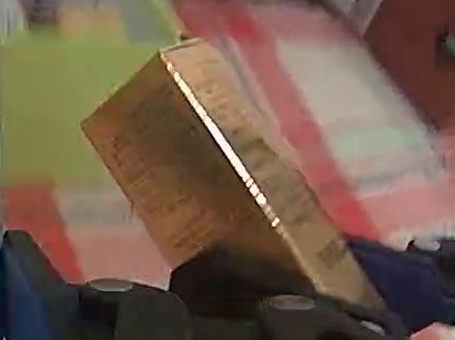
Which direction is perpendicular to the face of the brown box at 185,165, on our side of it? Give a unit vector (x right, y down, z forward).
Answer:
[-0.40, 0.27, -0.88]
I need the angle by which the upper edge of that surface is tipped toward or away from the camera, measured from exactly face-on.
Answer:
17° toward
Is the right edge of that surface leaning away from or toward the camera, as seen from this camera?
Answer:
Toward
